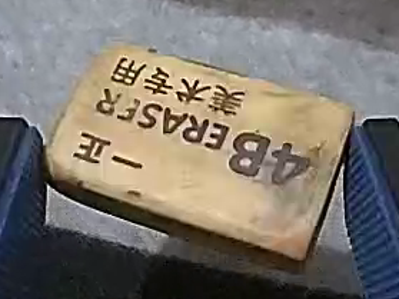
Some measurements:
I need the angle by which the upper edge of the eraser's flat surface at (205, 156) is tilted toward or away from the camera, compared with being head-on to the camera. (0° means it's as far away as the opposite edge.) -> 22 deg away from the camera
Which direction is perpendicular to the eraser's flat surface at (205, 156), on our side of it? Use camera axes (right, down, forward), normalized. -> (-0.09, -0.39, -0.92)
